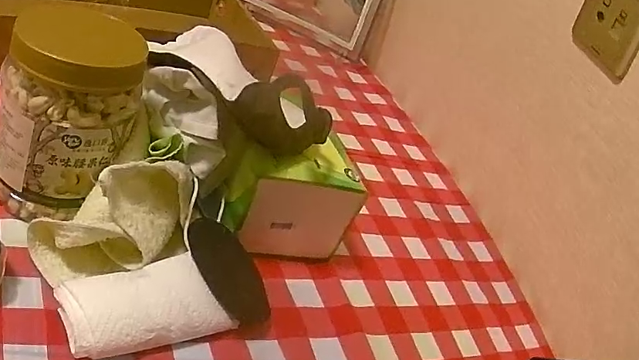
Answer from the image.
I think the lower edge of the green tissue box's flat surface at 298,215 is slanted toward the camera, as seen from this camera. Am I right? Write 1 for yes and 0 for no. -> 0
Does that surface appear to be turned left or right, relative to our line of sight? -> Right.
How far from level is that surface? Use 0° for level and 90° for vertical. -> 89°.
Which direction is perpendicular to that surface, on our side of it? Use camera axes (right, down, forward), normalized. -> [0.33, 0.64, -0.69]
